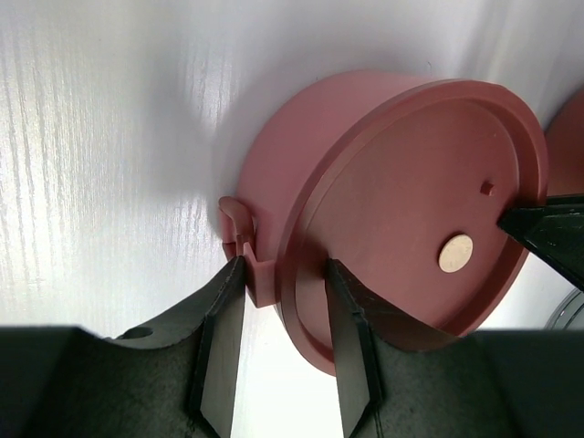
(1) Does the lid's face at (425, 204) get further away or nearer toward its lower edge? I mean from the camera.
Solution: Further away
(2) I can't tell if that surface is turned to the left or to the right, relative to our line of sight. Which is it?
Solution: To the right
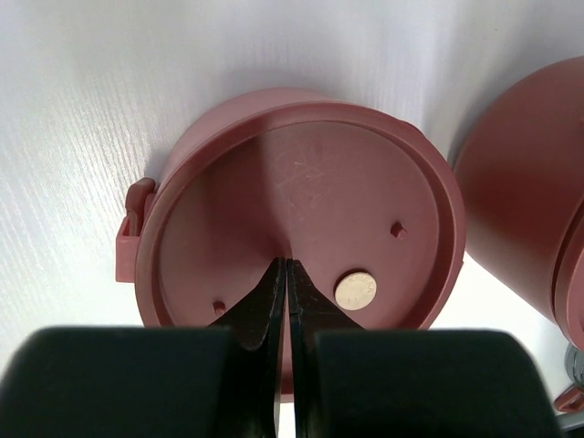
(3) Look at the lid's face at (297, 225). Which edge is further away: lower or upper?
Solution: The lower edge
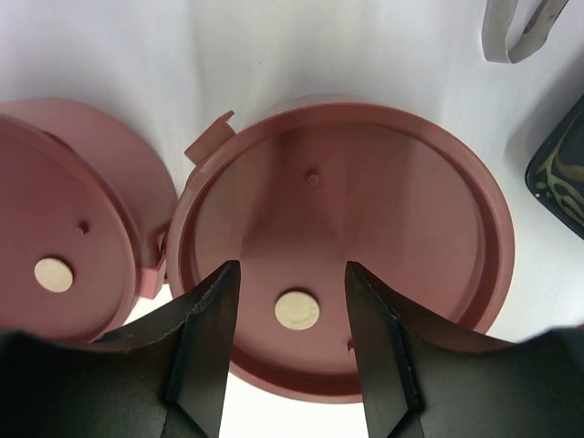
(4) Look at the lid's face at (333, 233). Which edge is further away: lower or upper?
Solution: The lower edge
